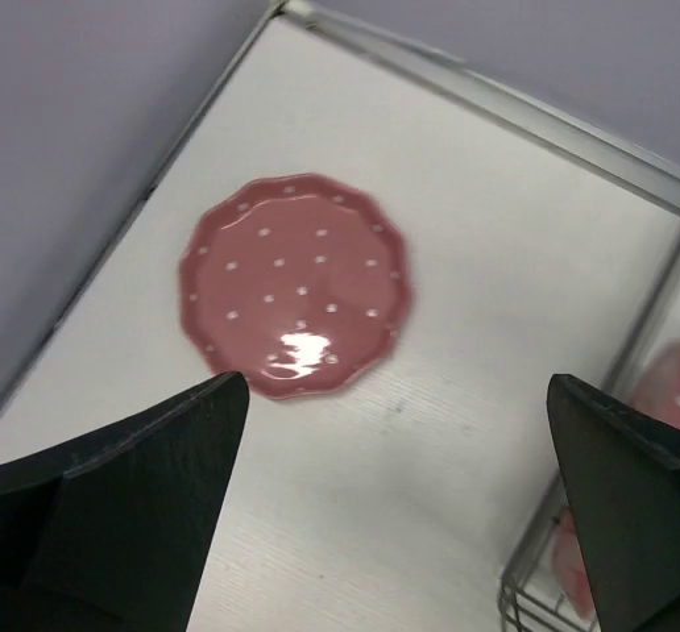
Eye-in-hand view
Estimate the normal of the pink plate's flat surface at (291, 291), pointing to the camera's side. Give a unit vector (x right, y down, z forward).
[-0.09, -0.22, -0.97]
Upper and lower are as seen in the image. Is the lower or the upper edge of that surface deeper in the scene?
upper
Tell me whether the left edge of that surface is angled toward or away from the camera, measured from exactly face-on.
away
